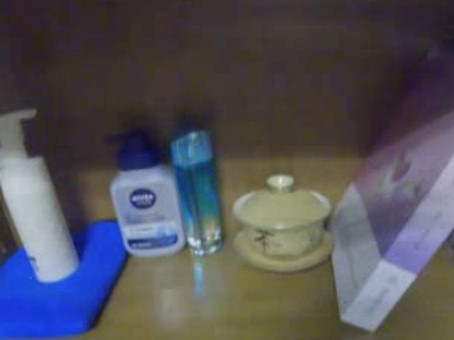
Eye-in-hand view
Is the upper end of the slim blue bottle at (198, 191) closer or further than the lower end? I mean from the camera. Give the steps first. Ends: upper (189, 129); lower (207, 254)
Axis, lower to upper (right, down, forward): (-0.07, -0.88, -0.47)
Result: Closer.
